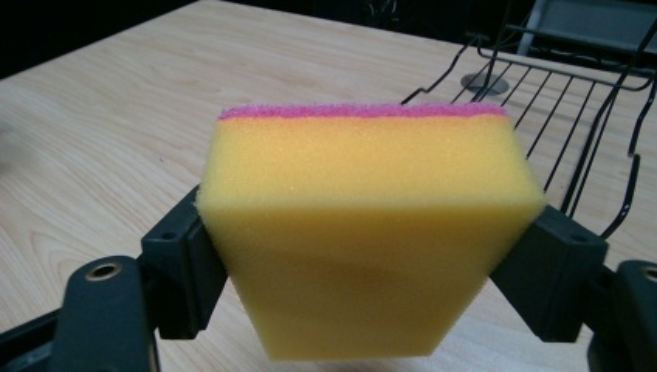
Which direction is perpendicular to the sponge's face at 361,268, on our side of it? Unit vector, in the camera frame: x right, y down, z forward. [0.03, 0.74, -0.67]
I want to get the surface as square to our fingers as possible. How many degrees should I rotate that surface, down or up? turn it 30° up
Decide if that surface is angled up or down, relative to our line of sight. down
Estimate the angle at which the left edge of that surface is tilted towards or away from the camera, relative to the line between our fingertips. 2° towards the camera
